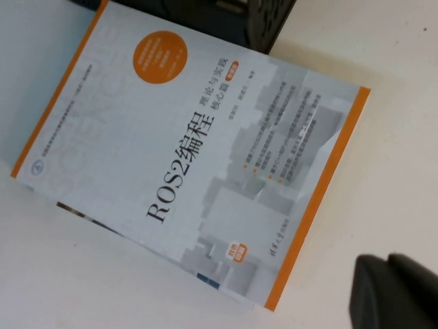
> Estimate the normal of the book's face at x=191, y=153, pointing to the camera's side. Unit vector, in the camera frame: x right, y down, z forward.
[-0.21, -0.25, -0.95]
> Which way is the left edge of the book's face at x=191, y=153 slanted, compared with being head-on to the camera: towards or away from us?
Away from us
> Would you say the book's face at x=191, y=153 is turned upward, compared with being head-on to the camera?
Yes
